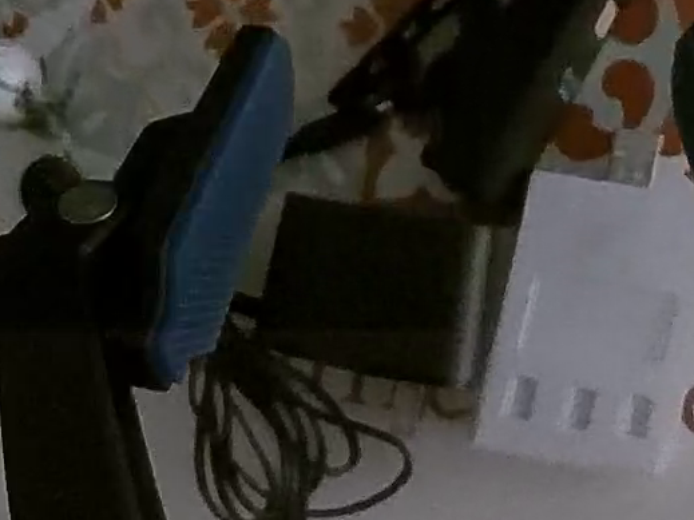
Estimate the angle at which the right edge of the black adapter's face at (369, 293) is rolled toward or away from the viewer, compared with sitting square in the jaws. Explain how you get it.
Normal (right, down, forward): (-0.23, -0.02, -0.97)
Line between the fingertips: (0.99, 0.04, -0.15)
Result: 5 deg toward the viewer

